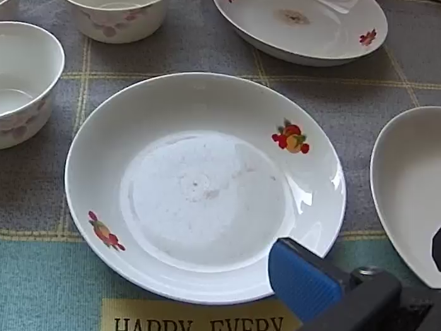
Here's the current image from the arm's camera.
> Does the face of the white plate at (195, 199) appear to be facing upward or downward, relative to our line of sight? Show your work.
Normal (right, down, forward): [0.14, -0.61, -0.78]
Result: upward
